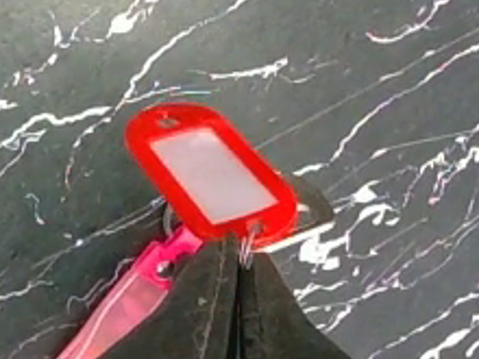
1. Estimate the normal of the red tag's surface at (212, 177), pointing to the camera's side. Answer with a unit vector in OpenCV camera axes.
(-0.04, -0.72, -0.70)
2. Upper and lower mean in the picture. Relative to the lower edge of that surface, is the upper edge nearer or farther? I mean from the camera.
Farther
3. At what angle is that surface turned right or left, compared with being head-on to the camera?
5° left
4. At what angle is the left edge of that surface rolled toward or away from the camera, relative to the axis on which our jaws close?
2° away
